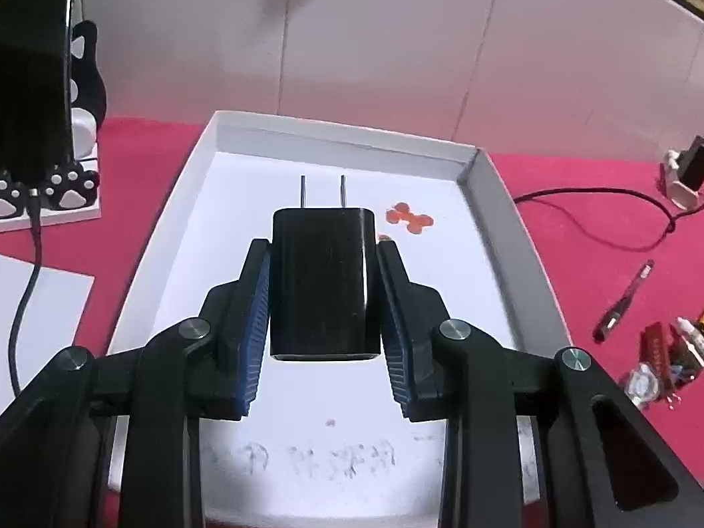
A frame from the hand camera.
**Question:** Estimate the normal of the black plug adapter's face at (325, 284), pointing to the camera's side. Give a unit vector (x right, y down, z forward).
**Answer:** (0.00, -0.16, -0.99)

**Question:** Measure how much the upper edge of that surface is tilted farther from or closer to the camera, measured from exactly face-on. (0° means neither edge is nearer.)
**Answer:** 6 deg farther

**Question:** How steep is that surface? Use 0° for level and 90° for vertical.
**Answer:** 33 deg

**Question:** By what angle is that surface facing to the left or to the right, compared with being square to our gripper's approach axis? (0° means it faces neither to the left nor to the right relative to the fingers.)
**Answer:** 6 deg left

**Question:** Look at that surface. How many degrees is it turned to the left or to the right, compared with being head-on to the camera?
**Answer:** 3 deg left

